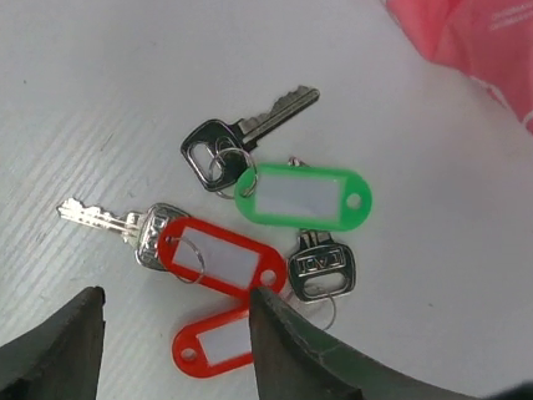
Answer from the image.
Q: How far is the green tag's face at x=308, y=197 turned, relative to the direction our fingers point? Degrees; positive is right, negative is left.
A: -4
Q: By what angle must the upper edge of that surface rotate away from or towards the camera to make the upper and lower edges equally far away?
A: turn it 4° away from the camera
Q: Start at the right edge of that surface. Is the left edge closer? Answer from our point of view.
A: yes
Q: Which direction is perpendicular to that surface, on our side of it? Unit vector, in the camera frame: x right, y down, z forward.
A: [0.12, 0.06, -0.99]
